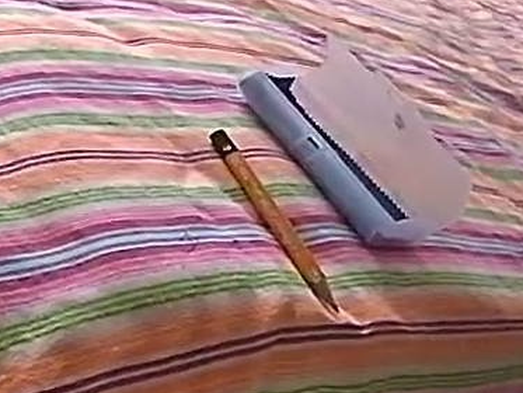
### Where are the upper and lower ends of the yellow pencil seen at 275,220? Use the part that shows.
212,132 and 336,310

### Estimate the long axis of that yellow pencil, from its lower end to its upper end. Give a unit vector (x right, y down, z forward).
(-0.47, -0.68, 0.56)

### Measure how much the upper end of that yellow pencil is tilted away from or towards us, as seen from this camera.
away by 33 deg

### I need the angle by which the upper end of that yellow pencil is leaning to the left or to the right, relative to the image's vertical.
left by 35 deg

